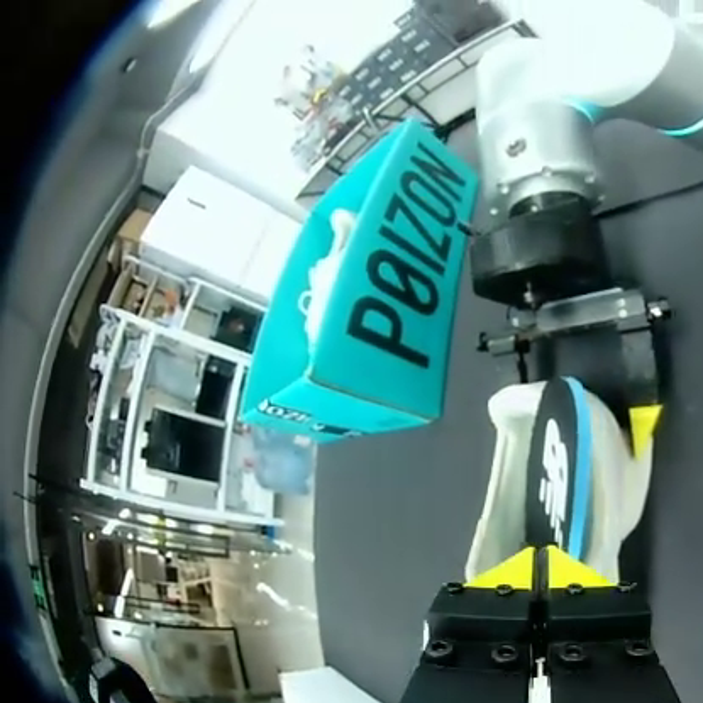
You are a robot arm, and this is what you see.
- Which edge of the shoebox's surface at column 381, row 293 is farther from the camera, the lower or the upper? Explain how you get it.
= Normal (right, down, forward): x=0.49, y=-0.23, z=-0.84
Result: The upper edge
